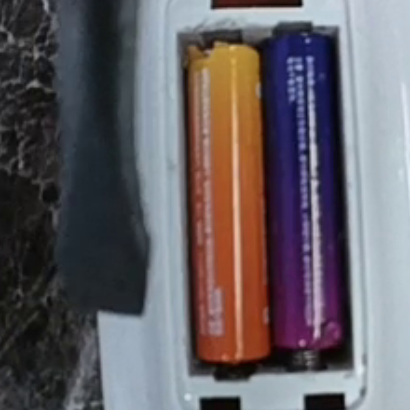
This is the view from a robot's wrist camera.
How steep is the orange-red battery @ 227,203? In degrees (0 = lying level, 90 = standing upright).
1 degree
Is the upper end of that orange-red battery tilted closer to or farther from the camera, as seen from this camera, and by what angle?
6 degrees farther from the camera
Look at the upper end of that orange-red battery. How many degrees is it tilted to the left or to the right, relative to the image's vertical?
2 degrees to the left
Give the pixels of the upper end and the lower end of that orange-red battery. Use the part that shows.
223,43 and 233,364
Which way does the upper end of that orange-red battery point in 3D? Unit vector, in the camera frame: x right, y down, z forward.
[-0.03, -0.99, 0.10]
